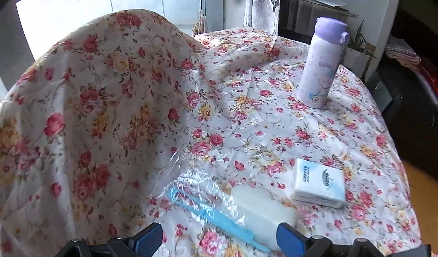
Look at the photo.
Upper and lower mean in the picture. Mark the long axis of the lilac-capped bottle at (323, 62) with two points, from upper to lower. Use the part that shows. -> (336, 19) and (307, 106)
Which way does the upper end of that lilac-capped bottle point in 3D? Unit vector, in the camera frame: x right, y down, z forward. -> x=0.02, y=-0.72, z=-0.69
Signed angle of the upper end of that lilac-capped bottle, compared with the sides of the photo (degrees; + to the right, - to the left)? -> 18
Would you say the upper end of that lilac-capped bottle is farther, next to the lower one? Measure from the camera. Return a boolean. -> False
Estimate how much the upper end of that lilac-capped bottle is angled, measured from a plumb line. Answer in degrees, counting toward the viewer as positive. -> -1
